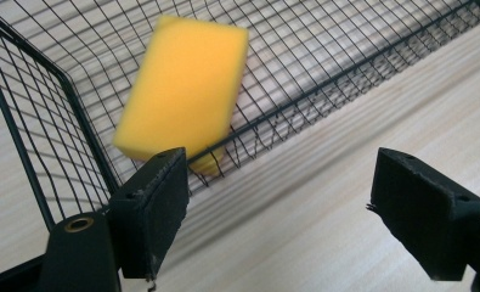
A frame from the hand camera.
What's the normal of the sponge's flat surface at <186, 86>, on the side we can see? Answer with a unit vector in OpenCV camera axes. (-0.05, -0.28, -0.96)
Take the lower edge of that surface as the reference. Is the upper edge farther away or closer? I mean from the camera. Farther away
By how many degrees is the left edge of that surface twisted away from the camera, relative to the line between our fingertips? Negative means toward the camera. -1
